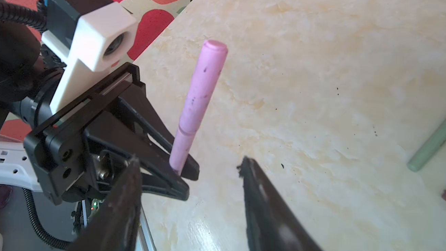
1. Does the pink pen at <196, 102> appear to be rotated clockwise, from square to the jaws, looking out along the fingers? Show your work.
Ends: lower <173, 172>; upper <216, 40>
Axis, upper to lower (right, down, forward): x=-0.32, y=0.64, z=0.70
Fingers: x=-0.12, y=-0.72, z=0.69
Result: Yes.
